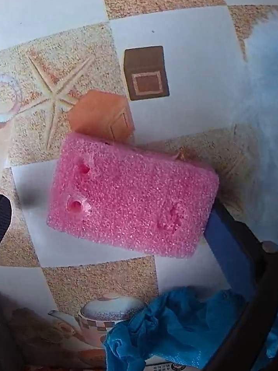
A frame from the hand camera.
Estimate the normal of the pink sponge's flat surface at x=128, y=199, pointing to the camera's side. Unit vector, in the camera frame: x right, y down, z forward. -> (0.05, 0.24, -0.97)
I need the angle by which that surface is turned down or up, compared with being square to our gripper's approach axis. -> 14 degrees up
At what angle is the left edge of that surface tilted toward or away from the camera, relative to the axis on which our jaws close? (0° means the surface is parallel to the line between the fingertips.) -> 6 degrees away from the camera
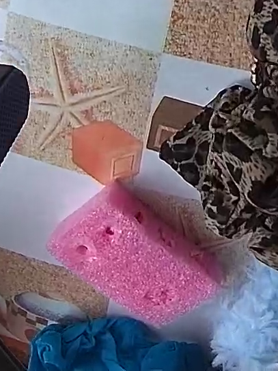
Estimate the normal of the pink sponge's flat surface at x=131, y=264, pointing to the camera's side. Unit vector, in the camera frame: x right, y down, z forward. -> (-0.11, 0.50, -0.86)
